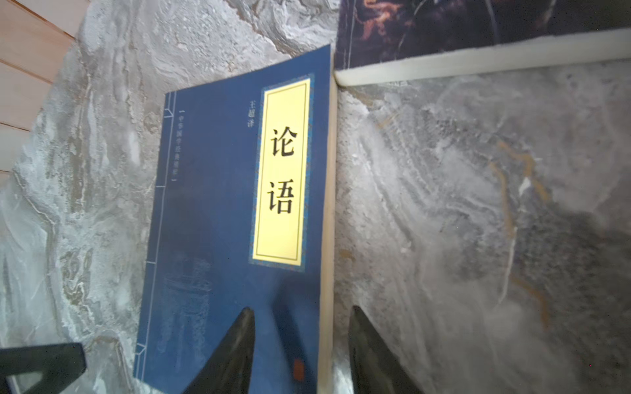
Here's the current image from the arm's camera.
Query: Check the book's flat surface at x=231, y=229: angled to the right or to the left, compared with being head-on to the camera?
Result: To the left.
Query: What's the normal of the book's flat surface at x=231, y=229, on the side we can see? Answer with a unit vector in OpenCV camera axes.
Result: x=-0.39, y=-0.13, z=-0.91
